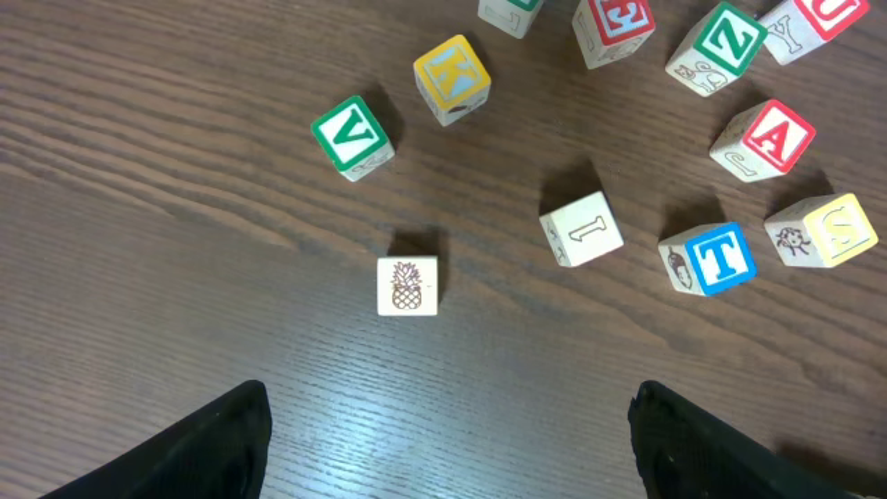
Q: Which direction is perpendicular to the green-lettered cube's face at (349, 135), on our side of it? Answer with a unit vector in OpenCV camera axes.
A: (-0.01, -0.01, -1.00)
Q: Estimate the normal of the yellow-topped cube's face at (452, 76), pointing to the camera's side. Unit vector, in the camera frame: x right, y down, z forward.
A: (0.01, 0.01, -1.00)
